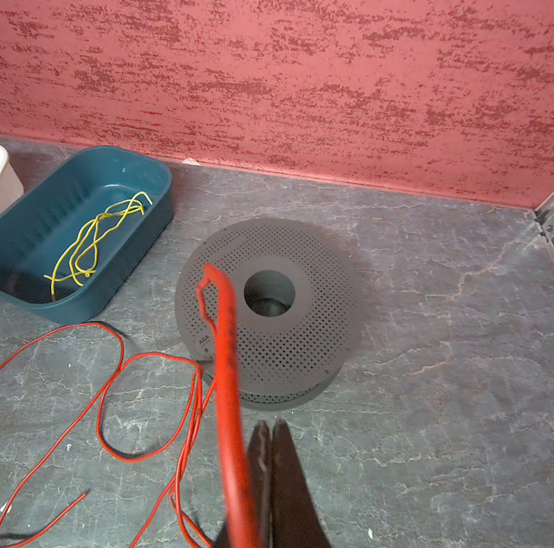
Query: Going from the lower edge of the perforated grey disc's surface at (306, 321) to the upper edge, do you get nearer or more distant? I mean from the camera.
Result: more distant
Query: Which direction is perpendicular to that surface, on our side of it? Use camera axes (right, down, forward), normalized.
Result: x=0.06, y=-0.57, z=-0.82
